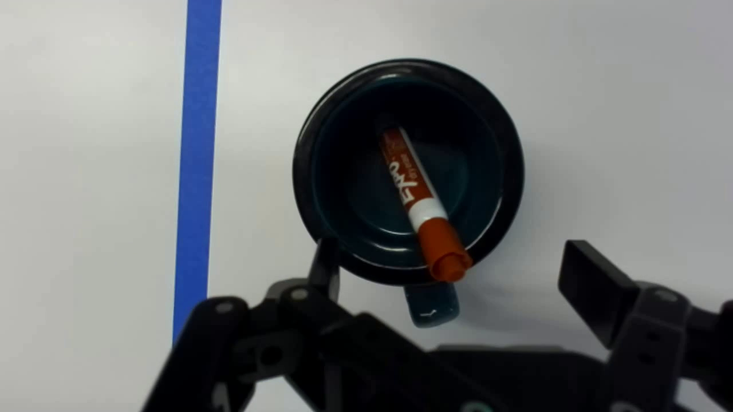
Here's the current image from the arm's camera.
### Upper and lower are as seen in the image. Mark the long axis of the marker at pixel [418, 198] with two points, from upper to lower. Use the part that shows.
[380, 116] and [457, 280]

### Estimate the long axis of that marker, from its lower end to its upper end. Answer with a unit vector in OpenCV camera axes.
x=-0.22, y=-0.67, z=0.71

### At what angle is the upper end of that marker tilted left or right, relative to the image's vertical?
25° left

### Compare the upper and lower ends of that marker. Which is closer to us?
lower

